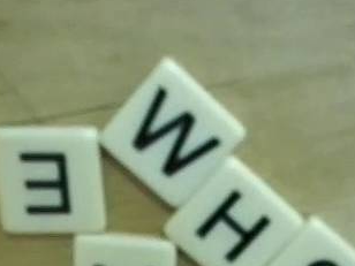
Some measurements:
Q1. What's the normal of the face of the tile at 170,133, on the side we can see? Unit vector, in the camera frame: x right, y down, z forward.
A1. [-0.07, 0.21, -0.97]

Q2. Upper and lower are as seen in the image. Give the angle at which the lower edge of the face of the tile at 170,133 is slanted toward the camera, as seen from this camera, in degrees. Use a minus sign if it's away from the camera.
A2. -12

